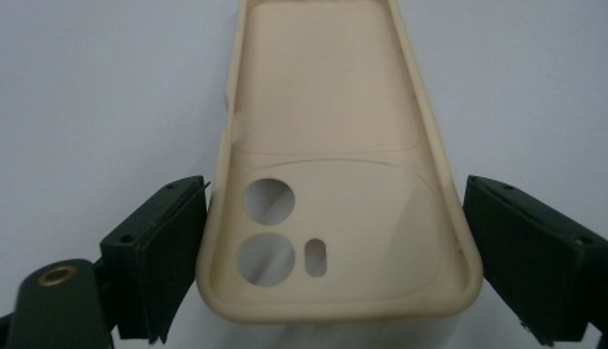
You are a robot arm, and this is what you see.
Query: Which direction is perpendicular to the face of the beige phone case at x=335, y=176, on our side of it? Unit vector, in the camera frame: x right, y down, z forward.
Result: (-0.01, -0.54, -0.84)
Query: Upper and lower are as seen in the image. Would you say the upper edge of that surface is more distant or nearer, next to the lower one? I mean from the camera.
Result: more distant
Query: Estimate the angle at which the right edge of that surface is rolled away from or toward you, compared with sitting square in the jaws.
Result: toward by 1 deg
